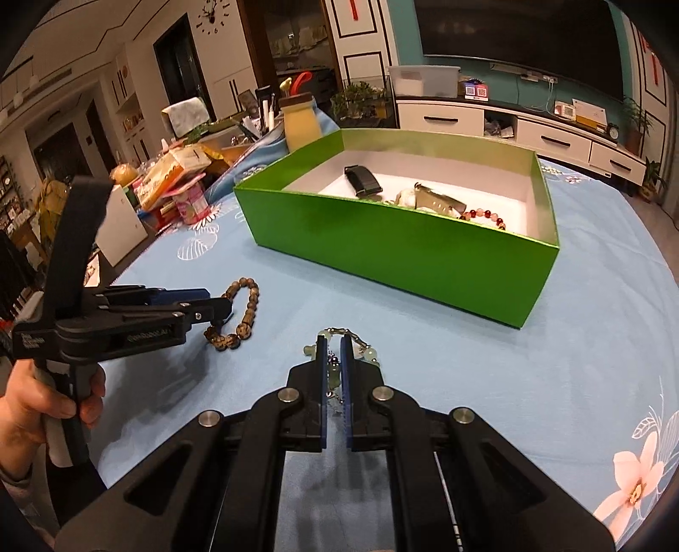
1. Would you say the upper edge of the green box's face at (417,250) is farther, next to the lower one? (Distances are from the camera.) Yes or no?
No.
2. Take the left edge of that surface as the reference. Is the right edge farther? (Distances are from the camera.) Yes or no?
No.
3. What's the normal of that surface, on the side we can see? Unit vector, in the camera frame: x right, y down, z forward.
(-0.53, 0.65, -0.54)
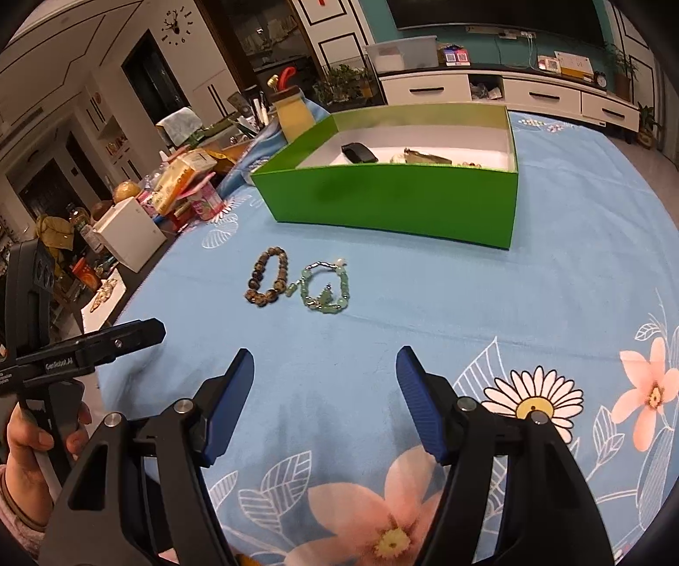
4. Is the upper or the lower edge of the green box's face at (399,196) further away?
Lower.
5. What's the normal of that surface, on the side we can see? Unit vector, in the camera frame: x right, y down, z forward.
(-0.46, 0.76, -0.46)
